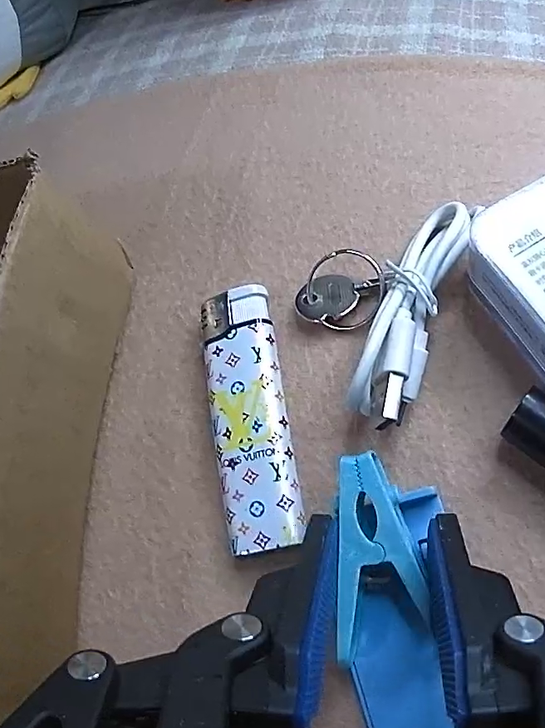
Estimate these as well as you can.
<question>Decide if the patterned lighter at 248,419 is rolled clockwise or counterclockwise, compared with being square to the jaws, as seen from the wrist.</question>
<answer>counterclockwise</answer>
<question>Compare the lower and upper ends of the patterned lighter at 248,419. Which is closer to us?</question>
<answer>lower</answer>
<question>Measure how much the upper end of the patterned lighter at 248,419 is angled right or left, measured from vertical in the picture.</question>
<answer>left by 8 deg</answer>
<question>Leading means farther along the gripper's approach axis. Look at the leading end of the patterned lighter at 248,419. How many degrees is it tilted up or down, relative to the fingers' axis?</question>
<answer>up by 58 deg</answer>
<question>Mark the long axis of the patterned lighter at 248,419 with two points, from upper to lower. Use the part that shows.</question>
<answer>232,286 and 271,551</answer>
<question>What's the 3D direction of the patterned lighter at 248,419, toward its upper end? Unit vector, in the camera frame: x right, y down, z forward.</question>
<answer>[-0.14, -0.91, 0.39]</answer>
